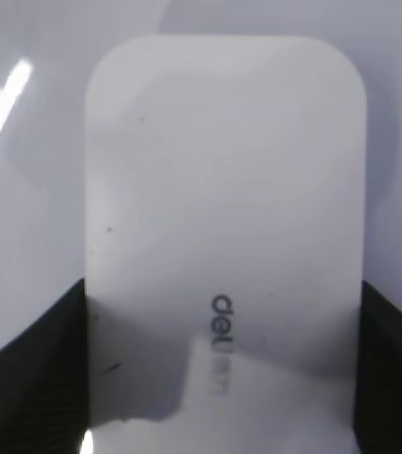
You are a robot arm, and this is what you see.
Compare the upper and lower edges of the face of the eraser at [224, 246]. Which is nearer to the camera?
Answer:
Upper
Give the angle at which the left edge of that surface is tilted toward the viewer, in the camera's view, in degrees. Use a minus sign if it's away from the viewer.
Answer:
0
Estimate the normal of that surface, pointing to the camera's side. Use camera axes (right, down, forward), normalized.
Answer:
[-0.05, 0.10, -0.99]
